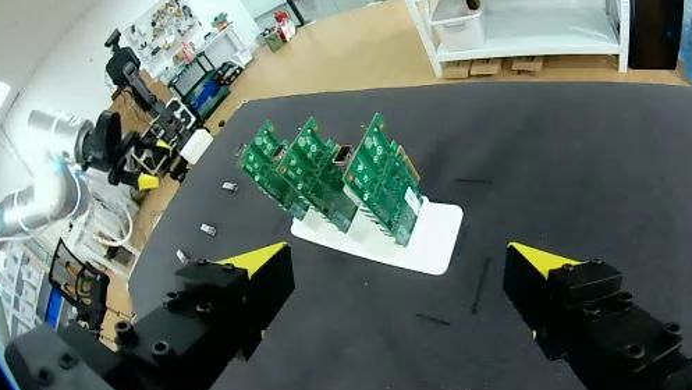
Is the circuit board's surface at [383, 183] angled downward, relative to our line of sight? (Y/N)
Y
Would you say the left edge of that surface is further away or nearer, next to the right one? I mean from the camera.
Nearer
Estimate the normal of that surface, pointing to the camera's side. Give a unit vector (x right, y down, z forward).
x=0.72, y=0.20, z=-0.66
